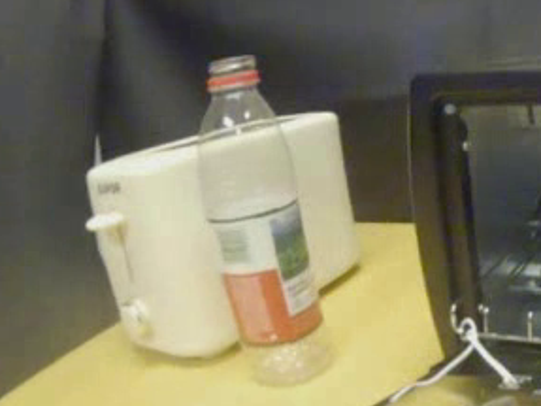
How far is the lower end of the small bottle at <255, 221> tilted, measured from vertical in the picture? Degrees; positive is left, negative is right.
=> -10
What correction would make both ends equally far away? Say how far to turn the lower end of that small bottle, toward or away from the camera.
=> Turn it toward the camera by 7 degrees
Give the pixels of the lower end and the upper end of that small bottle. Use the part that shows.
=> <296, 382> and <236, 57>
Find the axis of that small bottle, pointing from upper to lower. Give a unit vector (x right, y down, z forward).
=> x=0.17, y=0.98, z=0.09
